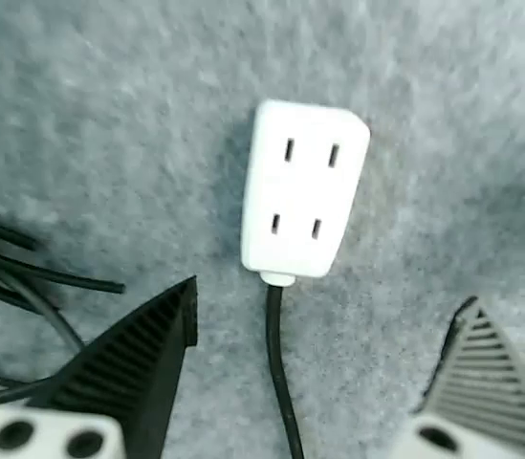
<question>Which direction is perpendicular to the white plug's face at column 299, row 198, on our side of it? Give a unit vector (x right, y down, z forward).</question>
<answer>(0.00, 0.42, -0.91)</answer>
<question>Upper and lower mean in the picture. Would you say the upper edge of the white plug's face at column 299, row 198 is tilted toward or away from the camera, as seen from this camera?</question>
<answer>toward</answer>
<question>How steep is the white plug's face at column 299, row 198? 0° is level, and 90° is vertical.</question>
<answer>3 degrees</answer>
